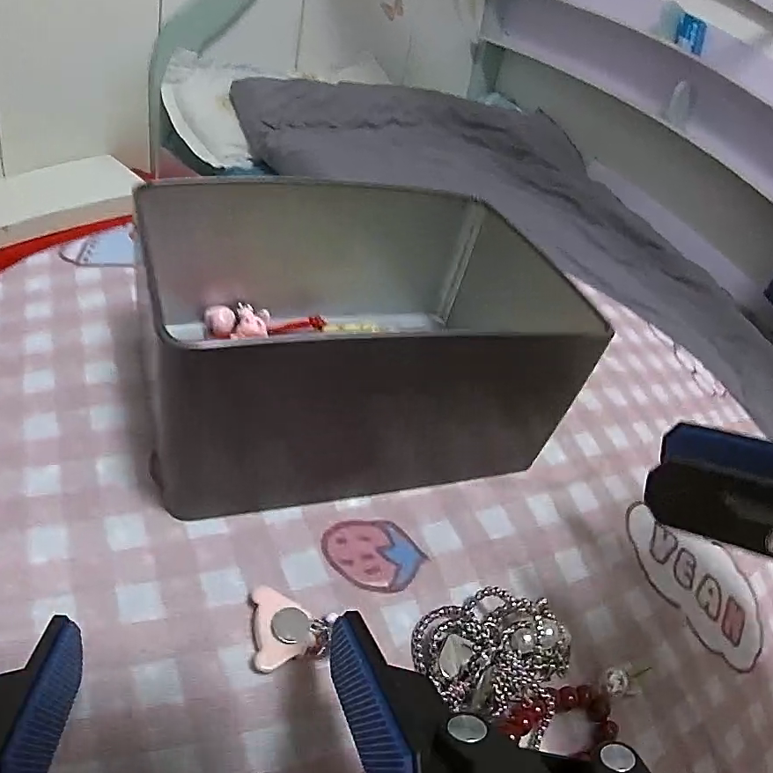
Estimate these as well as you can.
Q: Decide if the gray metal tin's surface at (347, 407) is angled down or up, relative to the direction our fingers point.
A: down
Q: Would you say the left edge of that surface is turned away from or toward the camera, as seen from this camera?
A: toward
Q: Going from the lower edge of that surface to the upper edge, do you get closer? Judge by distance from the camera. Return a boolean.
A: true
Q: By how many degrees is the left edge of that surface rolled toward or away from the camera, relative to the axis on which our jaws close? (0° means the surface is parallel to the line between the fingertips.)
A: toward by 10 deg
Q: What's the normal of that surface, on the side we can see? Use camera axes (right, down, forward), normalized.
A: [0.38, 0.68, -0.63]
